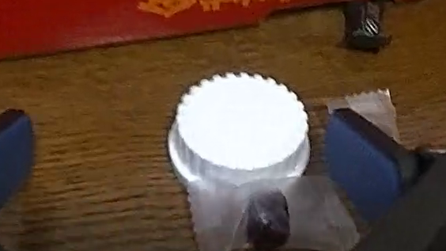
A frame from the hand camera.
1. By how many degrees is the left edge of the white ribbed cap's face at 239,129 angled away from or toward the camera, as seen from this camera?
toward by 5 deg
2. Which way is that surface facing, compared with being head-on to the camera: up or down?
up
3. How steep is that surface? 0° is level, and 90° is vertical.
3 deg
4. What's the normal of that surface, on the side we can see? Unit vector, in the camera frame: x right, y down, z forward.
x=0.06, y=-0.62, z=-0.79
